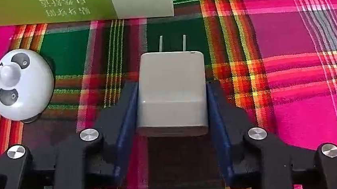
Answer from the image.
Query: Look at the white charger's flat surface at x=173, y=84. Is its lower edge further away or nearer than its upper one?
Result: nearer
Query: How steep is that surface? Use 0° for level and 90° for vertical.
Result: 2 deg
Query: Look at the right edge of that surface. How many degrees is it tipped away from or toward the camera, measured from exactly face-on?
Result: 4 deg toward
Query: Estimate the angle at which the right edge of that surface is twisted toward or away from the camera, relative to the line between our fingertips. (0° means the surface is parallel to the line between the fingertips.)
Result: 4 deg toward
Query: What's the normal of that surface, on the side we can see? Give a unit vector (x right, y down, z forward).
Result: x=-0.07, y=-0.41, z=-0.91
